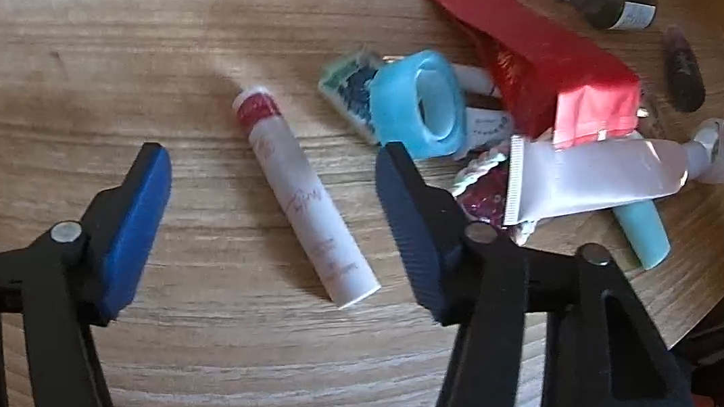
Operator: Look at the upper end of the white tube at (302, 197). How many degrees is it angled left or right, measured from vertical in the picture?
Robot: left by 28°
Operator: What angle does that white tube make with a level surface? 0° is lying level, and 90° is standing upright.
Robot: 1°
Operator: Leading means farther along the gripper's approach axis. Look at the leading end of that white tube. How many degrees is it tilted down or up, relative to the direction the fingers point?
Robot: up by 33°
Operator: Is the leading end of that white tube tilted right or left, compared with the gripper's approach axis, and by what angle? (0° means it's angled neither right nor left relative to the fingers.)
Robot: left by 28°
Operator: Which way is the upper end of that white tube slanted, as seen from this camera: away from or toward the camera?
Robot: away
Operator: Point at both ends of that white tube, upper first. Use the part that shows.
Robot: (246, 90) and (359, 301)
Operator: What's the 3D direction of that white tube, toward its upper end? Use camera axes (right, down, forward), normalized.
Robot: x=-0.50, y=-0.84, z=0.21
